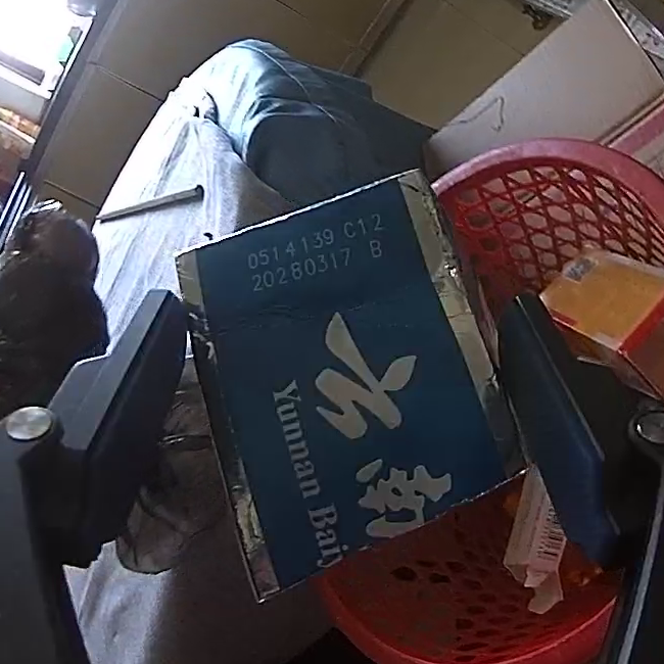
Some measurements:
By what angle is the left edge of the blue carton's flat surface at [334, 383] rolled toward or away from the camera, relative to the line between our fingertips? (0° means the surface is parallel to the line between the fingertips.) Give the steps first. Normal (right, down, forward): (-0.06, -0.16, -0.98)
Line between the fingertips: (1.00, 0.00, 0.00)
Result: 4 degrees away
